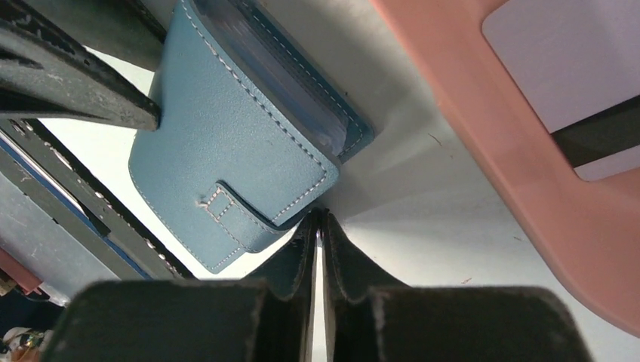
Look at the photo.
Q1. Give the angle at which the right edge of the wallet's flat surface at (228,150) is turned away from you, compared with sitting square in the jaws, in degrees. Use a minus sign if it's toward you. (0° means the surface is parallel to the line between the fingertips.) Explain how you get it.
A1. Normal (right, down, forward): [-0.44, 0.44, -0.78]
Line between the fingertips: [1.00, 0.00, 0.00]
Result: -26

